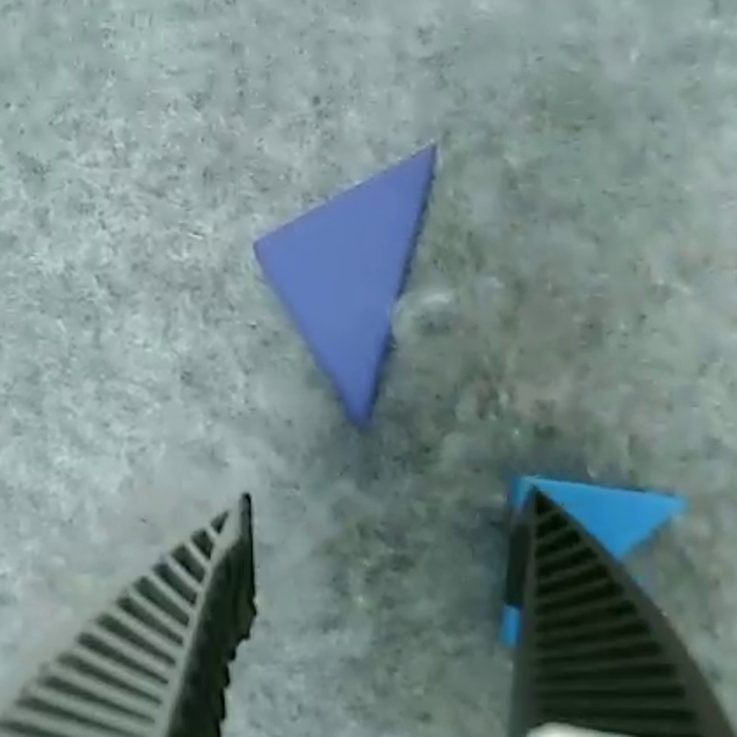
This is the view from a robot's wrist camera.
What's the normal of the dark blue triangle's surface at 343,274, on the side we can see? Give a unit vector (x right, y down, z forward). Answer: x=0.01, y=-0.27, z=-0.96
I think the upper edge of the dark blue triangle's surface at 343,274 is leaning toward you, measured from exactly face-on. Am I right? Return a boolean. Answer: false
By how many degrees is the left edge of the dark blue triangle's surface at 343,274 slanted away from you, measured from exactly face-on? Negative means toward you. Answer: 2
